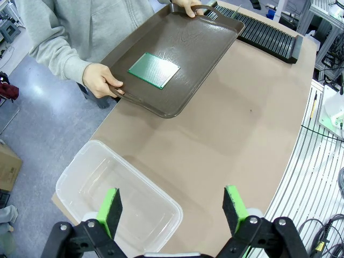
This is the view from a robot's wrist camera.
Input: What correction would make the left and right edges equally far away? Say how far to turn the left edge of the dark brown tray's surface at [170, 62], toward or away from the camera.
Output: turn it 12 degrees toward the camera
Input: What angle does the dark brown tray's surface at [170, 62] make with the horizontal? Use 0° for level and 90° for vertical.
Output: 4 degrees
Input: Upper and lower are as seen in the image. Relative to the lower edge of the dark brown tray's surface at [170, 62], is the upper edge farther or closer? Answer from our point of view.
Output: farther
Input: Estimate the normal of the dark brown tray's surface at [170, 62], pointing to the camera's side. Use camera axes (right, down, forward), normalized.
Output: [-0.15, -0.38, -0.91]
